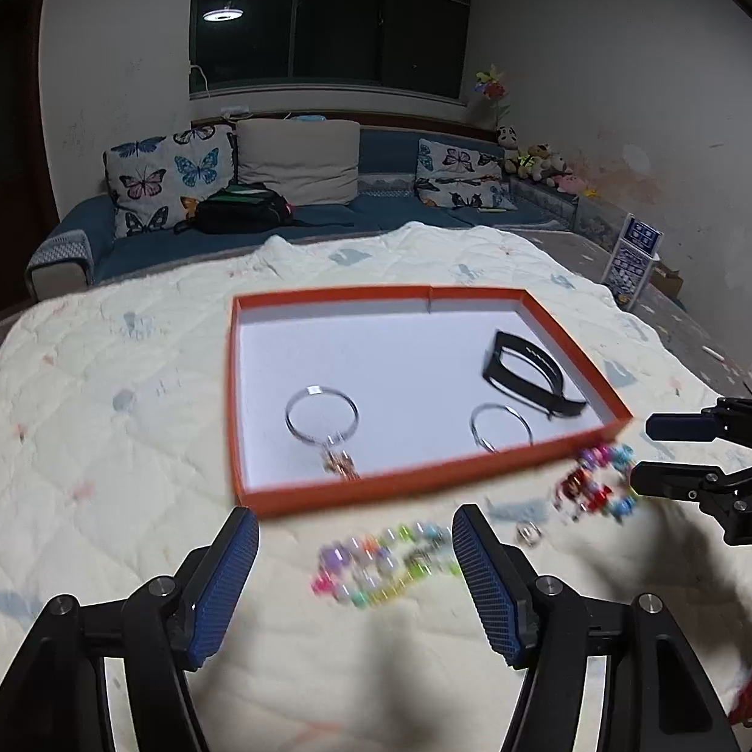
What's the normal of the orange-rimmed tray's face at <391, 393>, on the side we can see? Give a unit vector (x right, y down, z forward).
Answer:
(0.13, -0.73, -0.68)
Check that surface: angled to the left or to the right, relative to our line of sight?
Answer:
Right.
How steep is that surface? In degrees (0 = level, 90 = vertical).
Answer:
1 deg.
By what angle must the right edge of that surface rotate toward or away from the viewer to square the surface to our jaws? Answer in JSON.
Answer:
{"turn": "toward", "degrees": 4}
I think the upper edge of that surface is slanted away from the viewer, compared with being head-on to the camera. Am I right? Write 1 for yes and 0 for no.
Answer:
1
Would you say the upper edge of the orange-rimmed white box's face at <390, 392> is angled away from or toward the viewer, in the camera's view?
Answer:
Away.
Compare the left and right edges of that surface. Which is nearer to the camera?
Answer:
Left.
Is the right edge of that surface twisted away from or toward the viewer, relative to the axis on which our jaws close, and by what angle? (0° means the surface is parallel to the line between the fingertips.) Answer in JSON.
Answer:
{"direction": "away", "degrees": 4}
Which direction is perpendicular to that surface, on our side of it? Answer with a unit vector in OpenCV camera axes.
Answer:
(0.13, -0.73, -0.68)
